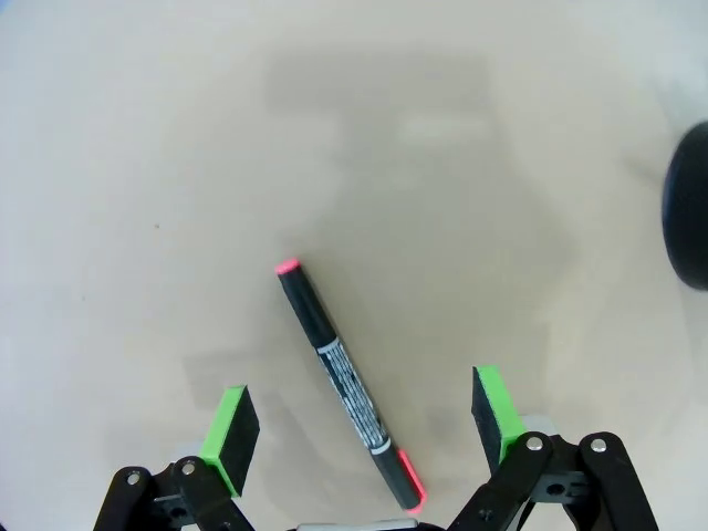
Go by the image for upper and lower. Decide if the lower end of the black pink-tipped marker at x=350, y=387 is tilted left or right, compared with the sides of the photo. right
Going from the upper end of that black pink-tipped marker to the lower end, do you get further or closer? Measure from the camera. further
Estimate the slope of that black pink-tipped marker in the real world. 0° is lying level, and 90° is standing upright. 1°
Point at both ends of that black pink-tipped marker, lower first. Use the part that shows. x=420, y=510 and x=283, y=262
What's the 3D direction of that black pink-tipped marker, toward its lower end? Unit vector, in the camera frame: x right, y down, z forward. [0.42, 0.88, 0.22]
